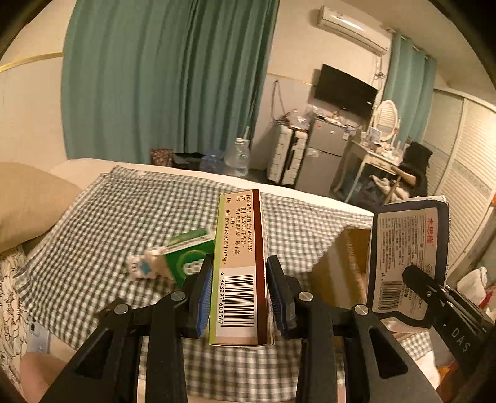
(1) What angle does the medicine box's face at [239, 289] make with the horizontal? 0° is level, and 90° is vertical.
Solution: 24 degrees
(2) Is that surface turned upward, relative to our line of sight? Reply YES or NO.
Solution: YES
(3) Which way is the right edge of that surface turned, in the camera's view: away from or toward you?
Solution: toward
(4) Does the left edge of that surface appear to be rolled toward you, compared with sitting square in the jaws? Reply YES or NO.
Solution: NO
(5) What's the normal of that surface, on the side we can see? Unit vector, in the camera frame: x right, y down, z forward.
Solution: (-0.19, -0.65, -0.74)
